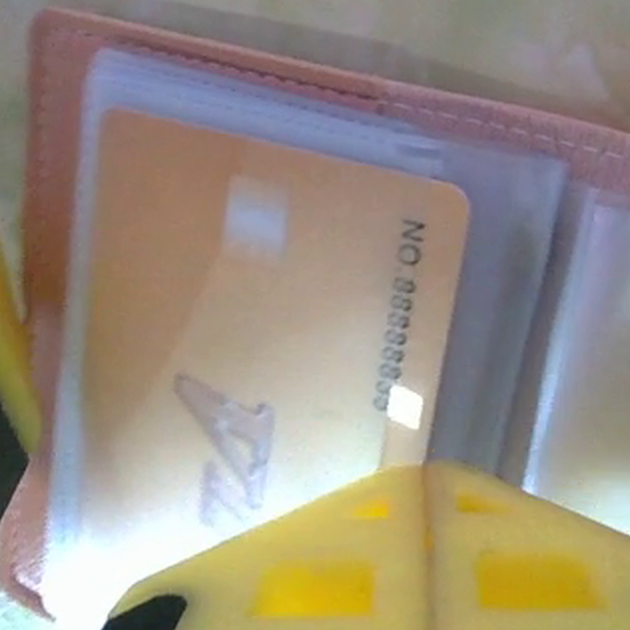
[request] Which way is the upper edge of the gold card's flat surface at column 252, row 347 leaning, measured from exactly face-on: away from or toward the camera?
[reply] Toward
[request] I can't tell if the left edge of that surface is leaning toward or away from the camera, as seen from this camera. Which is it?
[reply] Away
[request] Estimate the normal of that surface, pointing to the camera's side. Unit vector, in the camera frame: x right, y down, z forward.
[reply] [-0.47, 0.26, -0.84]
